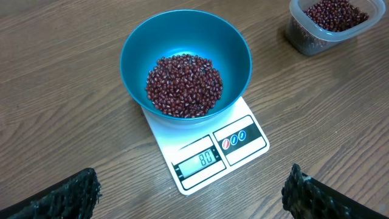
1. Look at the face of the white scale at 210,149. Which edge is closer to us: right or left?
The left edge.
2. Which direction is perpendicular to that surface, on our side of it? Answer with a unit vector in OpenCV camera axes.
x=0.08, y=-0.31, z=-0.95
